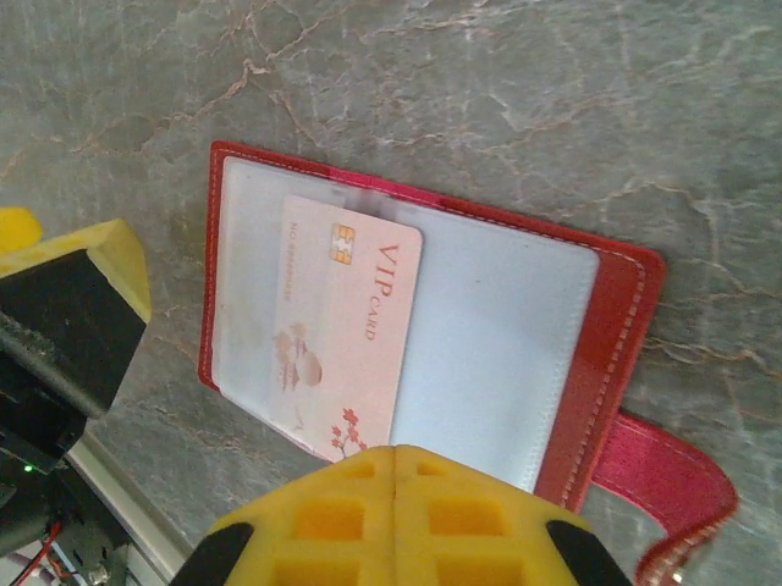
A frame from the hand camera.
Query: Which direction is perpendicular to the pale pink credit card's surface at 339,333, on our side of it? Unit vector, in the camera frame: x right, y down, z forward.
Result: [-0.58, 0.18, -0.79]
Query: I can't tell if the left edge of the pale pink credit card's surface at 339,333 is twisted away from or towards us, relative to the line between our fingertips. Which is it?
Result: Away from us.
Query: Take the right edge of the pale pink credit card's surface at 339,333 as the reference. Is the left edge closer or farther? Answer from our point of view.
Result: Farther.
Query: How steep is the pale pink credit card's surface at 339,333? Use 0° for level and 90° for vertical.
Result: 1 degree.
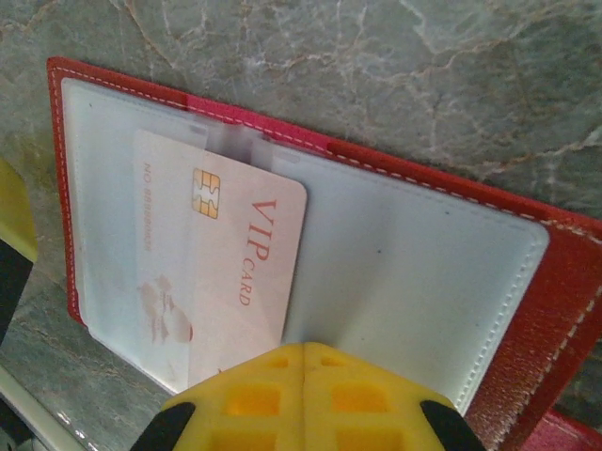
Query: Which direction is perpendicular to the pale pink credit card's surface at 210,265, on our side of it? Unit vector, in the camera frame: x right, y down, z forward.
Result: [-0.49, 0.27, -0.83]
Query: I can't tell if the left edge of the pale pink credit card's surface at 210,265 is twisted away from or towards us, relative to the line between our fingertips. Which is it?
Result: Away from us.
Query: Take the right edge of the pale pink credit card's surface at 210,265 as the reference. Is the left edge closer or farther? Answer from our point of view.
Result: Farther.
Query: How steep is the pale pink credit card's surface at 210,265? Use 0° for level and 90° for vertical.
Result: 2 degrees.
